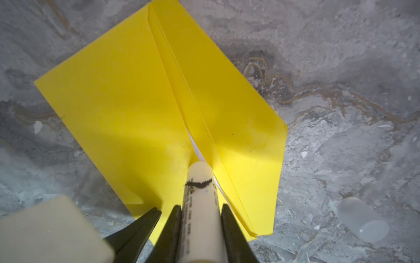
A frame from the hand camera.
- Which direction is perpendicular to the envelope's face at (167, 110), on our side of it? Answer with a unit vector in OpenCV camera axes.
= [0.03, 0.31, -0.95]
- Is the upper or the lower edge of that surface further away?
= The lower edge.
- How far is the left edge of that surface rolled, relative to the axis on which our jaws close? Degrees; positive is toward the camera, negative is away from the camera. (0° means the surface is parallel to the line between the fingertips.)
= -3
